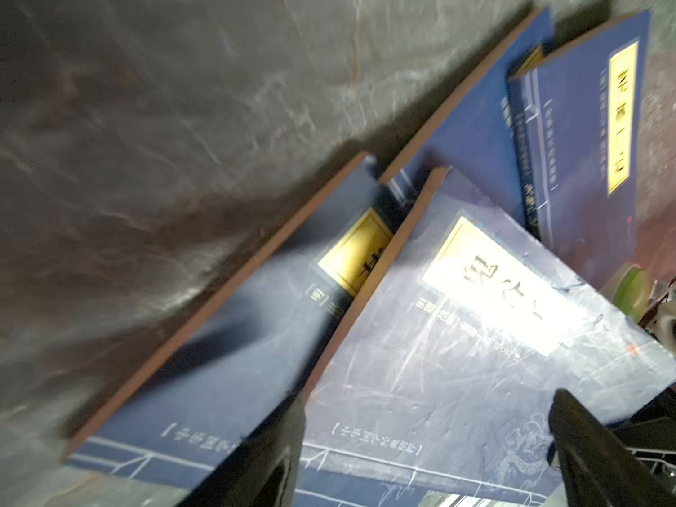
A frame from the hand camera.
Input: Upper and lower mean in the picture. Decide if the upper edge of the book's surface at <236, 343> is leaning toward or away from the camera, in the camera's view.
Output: toward the camera
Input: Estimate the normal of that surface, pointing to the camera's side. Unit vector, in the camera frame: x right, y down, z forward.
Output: (0.31, 0.27, -0.91)
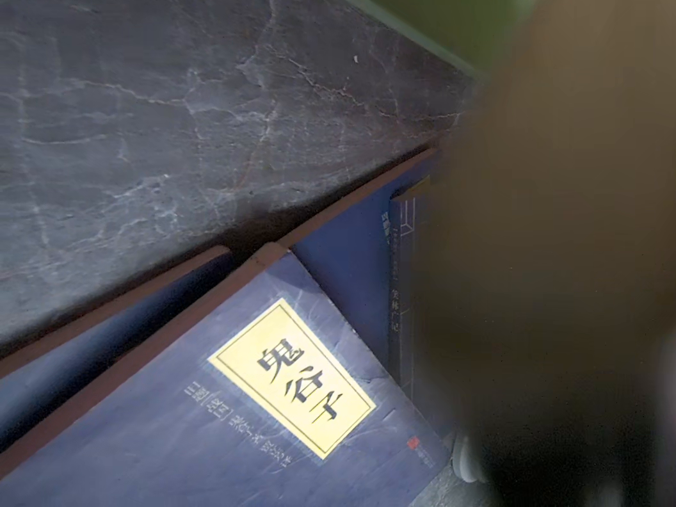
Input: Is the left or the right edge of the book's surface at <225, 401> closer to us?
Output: the left edge
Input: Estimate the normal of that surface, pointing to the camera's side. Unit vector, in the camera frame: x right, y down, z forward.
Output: (0.46, 0.37, -0.81)
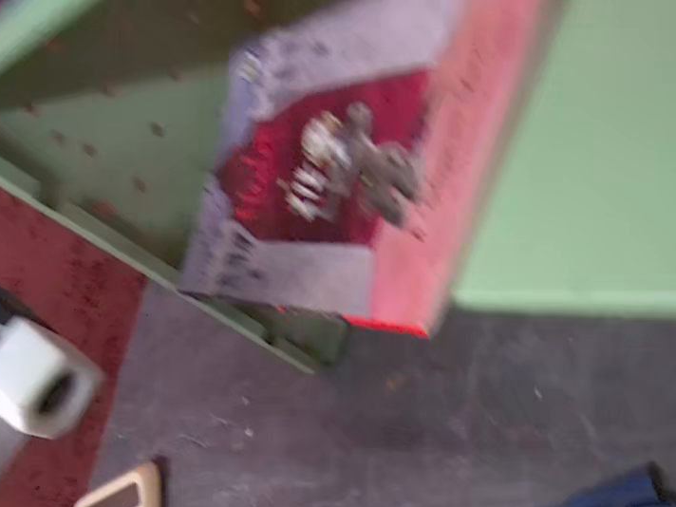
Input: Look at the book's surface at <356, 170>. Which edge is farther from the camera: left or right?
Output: the left edge
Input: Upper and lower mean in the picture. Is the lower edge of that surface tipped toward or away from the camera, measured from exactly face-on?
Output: toward the camera
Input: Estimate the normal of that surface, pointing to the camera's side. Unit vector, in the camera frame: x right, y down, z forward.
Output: (-0.67, -0.42, -0.61)
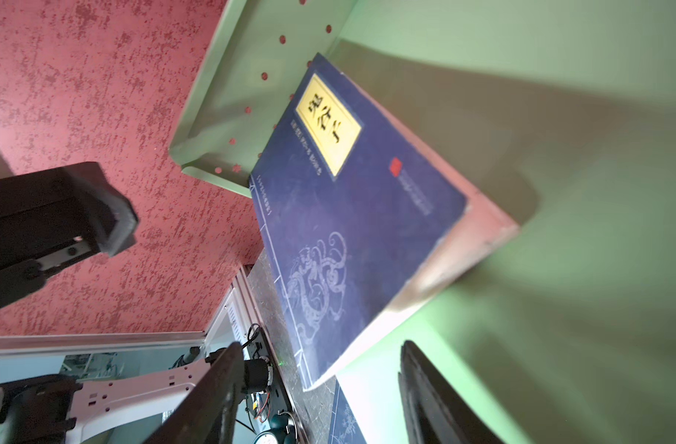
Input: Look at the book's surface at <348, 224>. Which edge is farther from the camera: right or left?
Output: the left edge
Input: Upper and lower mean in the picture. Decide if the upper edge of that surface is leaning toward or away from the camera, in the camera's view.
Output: away from the camera
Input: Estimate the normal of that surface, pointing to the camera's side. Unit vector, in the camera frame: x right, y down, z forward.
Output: (-0.73, -0.20, -0.65)
